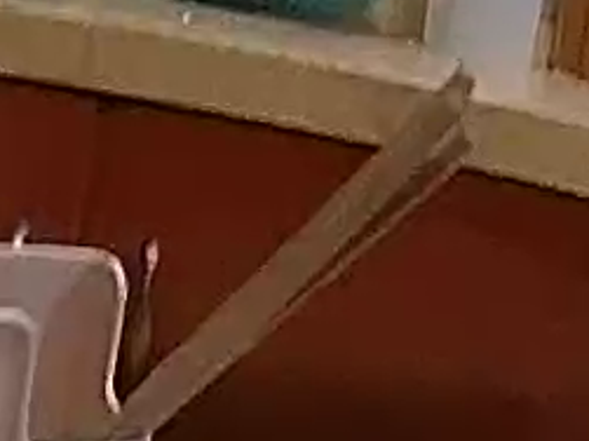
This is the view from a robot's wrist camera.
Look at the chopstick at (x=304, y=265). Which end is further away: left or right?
left

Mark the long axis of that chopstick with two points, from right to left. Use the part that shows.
(x=484, y=92) and (x=118, y=435)

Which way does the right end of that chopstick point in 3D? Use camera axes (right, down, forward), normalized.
x=0.71, y=-0.66, z=-0.24

